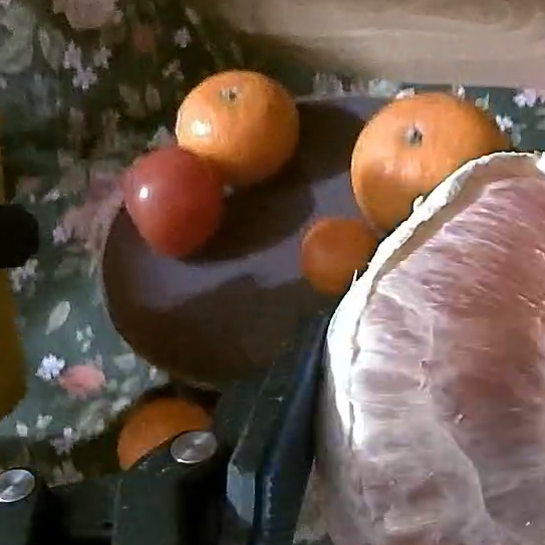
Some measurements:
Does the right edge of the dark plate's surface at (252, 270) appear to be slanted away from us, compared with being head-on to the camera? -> no
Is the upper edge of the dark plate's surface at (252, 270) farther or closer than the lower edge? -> farther
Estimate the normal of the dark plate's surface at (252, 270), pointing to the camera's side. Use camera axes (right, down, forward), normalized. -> x=-0.24, y=-0.67, z=-0.70
